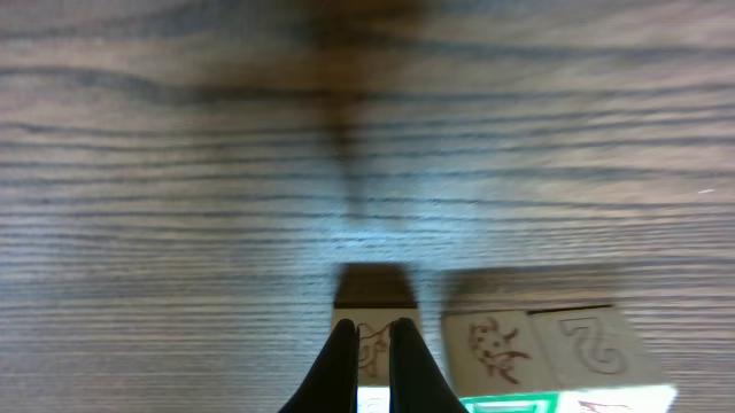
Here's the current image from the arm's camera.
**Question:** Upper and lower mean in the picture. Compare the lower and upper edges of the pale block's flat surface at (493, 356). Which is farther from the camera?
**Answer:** the upper edge

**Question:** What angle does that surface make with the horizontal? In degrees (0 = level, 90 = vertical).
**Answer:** 89 degrees

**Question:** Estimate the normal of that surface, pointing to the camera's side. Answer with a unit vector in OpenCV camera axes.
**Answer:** x=-0.10, y=-0.85, z=-0.52

